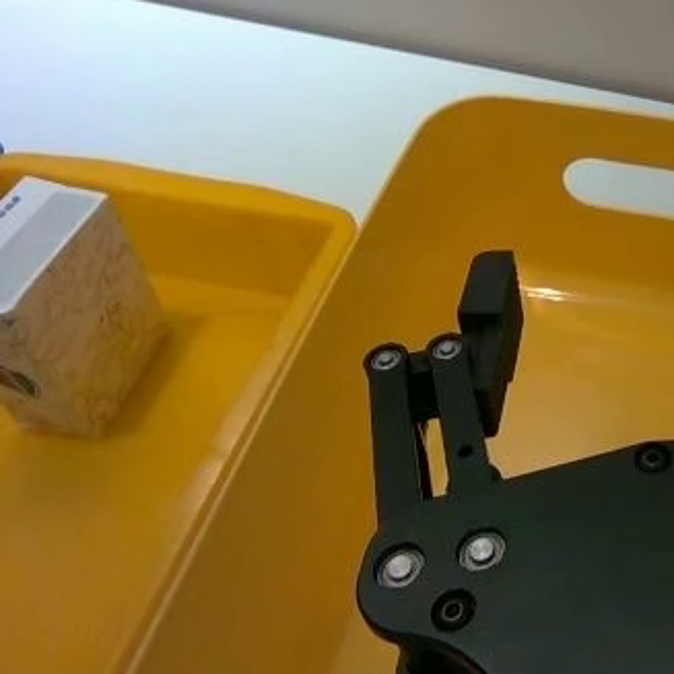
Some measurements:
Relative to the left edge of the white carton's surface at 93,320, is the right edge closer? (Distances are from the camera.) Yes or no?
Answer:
no
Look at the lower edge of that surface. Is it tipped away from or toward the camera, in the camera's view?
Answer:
away
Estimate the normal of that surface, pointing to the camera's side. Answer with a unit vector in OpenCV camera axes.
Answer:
[0.93, 0.23, -0.30]
